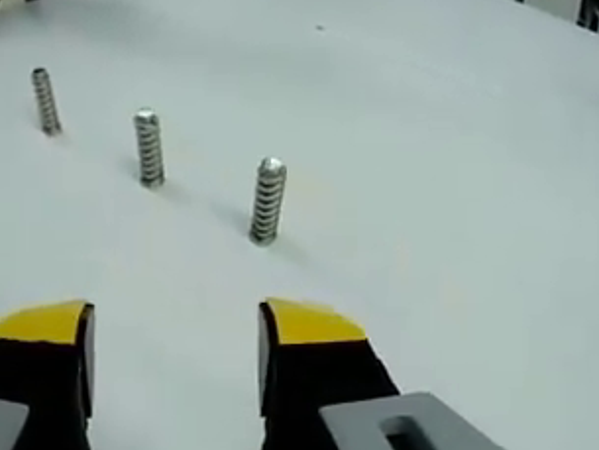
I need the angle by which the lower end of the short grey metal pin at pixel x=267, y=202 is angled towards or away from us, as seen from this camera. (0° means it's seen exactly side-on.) 44° away from us
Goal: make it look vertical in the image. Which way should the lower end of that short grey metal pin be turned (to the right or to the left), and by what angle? turn it 8° to the right
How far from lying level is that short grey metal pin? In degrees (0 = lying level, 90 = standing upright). 90°
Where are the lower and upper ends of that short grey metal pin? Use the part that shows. x=261, y=244 and x=273, y=159
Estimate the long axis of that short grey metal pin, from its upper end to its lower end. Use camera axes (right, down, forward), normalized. [-0.15, 0.68, 0.72]
